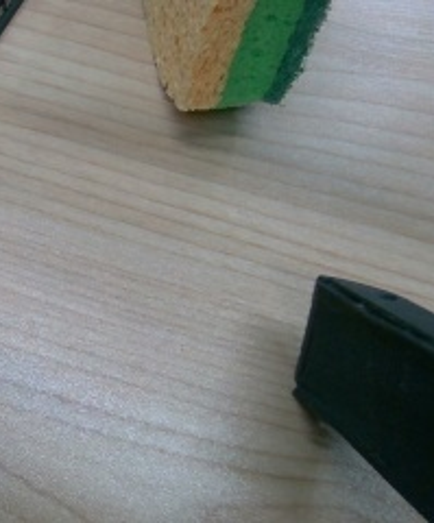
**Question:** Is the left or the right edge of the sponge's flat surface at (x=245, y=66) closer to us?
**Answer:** the left edge

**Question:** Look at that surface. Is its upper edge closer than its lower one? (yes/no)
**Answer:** yes

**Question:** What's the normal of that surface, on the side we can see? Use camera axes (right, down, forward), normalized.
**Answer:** [0.23, 0.77, -0.60]

